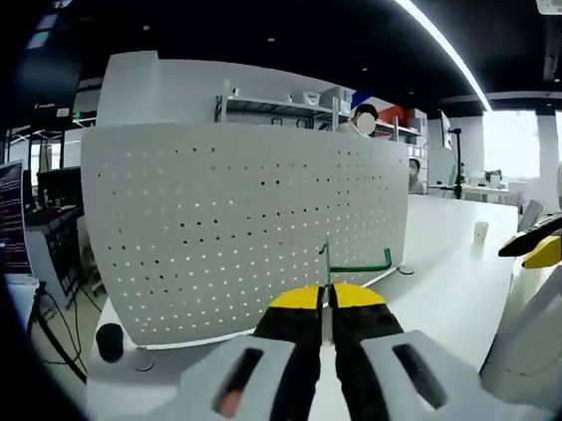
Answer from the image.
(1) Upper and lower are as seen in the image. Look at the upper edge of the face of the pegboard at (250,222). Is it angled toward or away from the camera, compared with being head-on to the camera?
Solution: toward the camera
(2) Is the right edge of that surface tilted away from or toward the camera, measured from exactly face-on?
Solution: away from the camera
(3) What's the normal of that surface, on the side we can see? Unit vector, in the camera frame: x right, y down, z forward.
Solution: (0.43, 0.18, -0.88)
